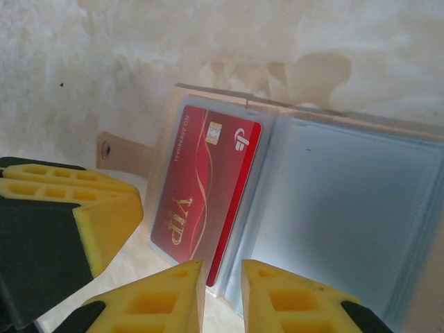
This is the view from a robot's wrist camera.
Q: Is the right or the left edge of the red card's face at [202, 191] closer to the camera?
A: Right
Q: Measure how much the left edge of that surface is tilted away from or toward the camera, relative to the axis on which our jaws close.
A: Away by 38 deg
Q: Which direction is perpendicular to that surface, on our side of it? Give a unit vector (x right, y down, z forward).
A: [-0.62, -0.07, -0.78]
